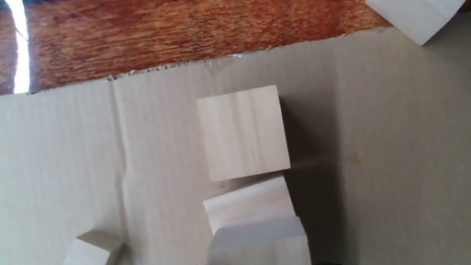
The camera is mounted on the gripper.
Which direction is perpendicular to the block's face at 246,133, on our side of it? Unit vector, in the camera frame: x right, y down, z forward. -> [-0.10, -0.03, -0.99]
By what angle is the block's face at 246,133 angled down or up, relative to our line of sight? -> Up by 2 deg.
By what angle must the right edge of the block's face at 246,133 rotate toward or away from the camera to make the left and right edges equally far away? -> Turn it away from the camera by 4 deg.
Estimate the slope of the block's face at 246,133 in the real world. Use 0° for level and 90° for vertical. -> 1 deg.
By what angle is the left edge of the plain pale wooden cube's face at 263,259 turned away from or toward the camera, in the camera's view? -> Away from the camera by 1 deg.
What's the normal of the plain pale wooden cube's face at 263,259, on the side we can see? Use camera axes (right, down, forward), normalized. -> [-0.09, -0.10, -0.99]
